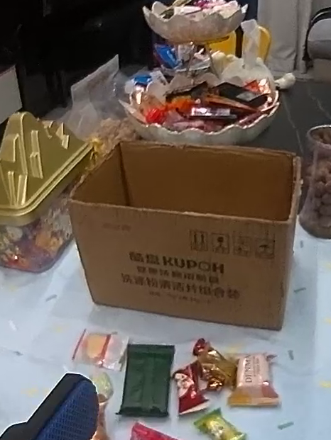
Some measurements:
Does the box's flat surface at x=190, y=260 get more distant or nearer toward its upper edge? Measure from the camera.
nearer
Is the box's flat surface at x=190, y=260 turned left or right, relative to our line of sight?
left
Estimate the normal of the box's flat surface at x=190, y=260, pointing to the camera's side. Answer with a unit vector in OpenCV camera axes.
(-0.31, 0.58, -0.75)
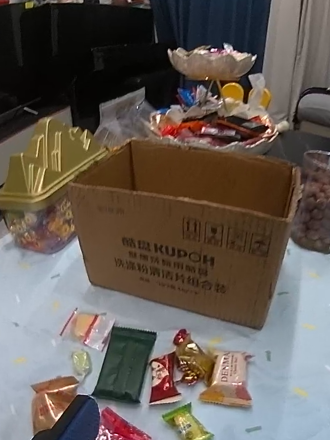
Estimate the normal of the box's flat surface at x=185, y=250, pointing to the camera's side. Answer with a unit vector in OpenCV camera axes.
(-0.40, 0.52, -0.76)
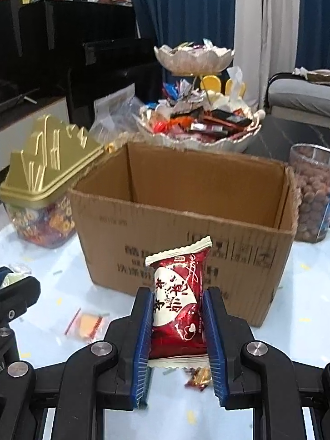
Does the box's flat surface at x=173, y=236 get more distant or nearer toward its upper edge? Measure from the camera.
nearer
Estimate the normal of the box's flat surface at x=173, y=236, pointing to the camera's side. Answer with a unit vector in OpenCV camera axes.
(-0.36, 0.58, -0.73)
